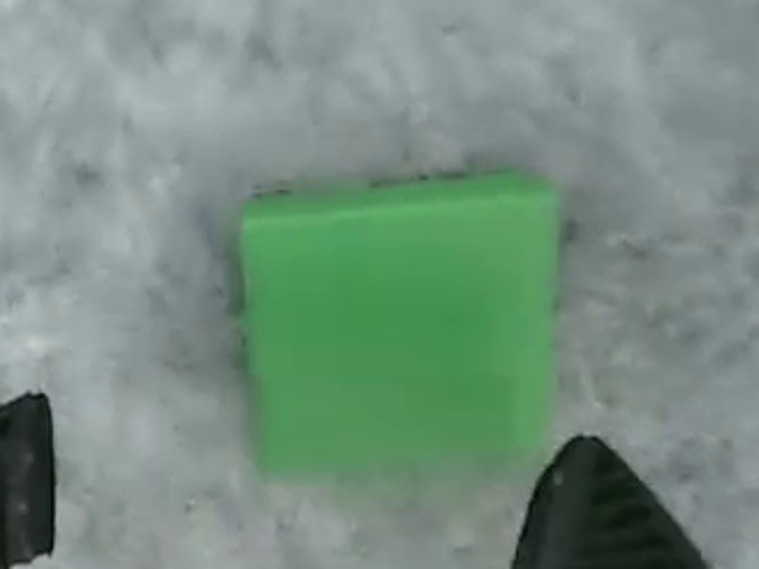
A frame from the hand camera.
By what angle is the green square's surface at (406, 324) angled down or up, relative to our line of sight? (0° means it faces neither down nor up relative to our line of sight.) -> 27 degrees down.
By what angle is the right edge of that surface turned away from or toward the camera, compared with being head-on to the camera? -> 13 degrees away.
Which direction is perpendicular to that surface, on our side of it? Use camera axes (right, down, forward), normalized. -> [0.18, 0.41, -0.90]
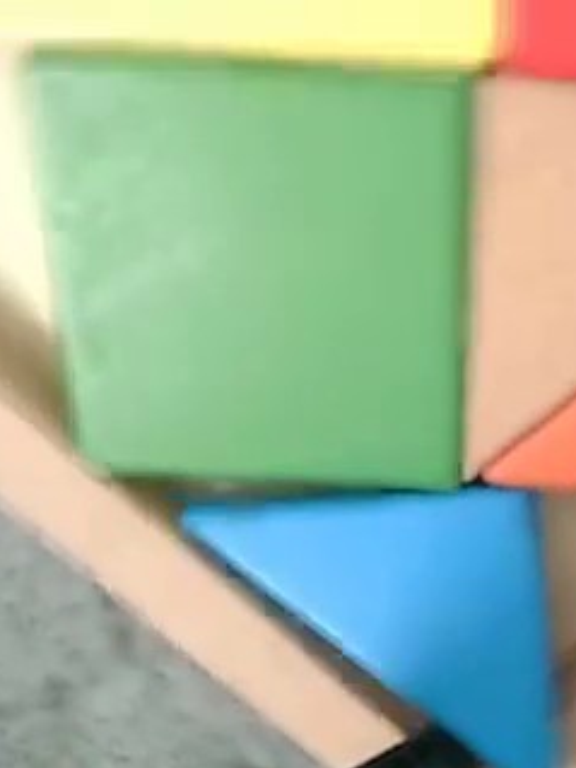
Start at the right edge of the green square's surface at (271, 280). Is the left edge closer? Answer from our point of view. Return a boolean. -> False
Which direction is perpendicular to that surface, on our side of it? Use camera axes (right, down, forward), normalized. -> [-0.22, 0.35, -0.91]
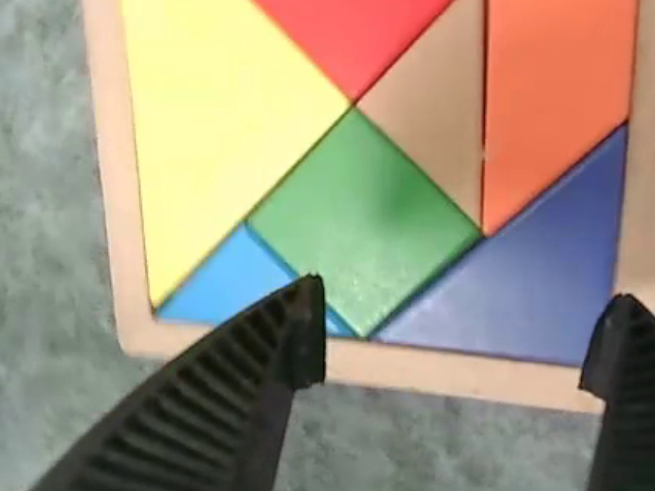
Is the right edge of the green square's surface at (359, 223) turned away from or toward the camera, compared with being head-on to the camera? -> Toward.
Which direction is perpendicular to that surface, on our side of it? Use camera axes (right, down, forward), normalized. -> [-0.36, 0.29, -0.88]
